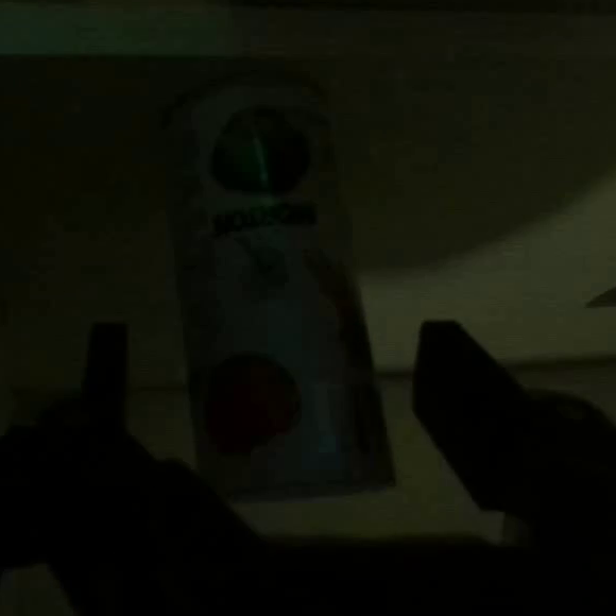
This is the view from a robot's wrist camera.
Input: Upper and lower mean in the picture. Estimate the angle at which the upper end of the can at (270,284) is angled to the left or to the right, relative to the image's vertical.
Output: to the left by 6 deg
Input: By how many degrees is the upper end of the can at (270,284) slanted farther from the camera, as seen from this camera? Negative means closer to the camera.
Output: 18
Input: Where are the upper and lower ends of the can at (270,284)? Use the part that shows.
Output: (248,76) and (293,497)
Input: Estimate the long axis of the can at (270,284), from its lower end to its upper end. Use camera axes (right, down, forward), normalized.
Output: x=-0.11, y=-0.96, z=0.26
